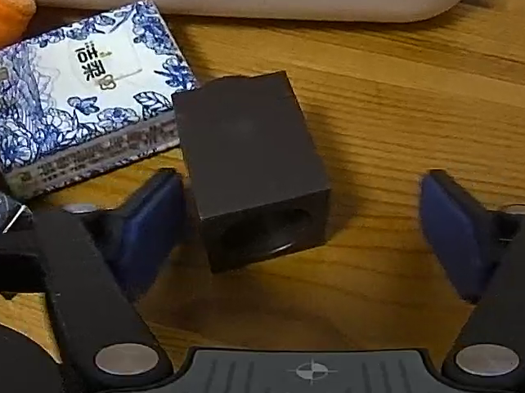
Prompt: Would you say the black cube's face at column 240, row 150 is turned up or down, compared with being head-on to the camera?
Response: Up

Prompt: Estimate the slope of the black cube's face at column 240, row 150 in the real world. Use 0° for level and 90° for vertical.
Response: 1°

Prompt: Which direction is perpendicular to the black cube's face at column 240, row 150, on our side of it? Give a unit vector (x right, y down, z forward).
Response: [-0.02, -0.51, -0.86]

